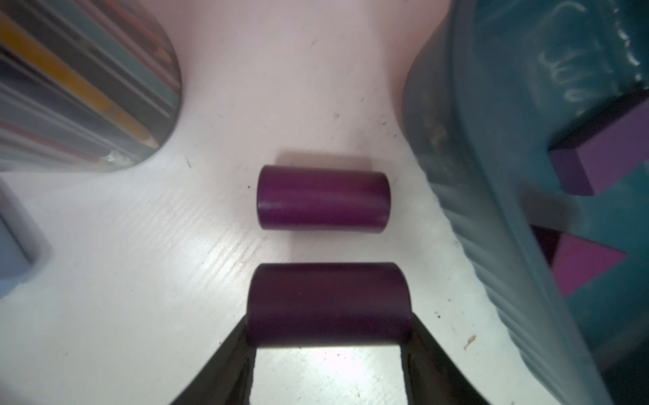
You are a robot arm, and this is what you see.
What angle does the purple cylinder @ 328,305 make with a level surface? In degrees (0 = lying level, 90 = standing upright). 2°.
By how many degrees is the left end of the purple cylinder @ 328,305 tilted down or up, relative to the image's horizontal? Down by 1°.
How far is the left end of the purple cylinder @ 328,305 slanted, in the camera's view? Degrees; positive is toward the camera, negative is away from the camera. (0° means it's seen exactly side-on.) 4
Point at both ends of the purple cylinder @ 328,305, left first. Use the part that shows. 247,307 and 410,304
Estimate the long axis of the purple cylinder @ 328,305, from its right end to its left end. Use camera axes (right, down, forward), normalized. (-1.00, 0.00, -0.05)
